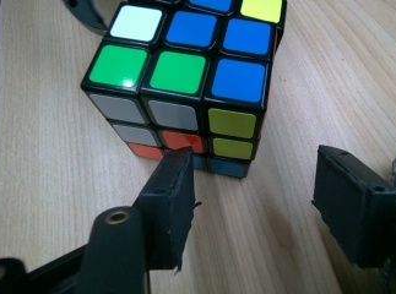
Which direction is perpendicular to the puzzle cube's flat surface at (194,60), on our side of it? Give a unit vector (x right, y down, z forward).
(-0.07, -0.39, -0.92)
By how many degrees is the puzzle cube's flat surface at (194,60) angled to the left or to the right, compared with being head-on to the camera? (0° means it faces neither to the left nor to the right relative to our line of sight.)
to the left by 5°
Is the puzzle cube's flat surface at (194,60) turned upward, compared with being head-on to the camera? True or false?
true
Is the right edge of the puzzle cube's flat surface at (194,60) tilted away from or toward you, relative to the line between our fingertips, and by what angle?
away from me by 2°
